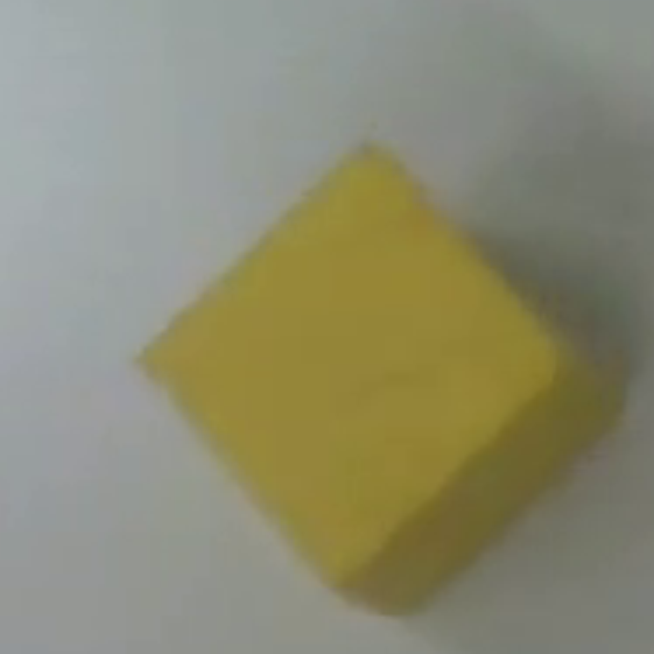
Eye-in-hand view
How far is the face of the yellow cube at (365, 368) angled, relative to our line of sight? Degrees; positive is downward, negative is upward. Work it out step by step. Normal (right, down, forward): x=-0.25, y=-0.22, z=-0.94
Result: -12
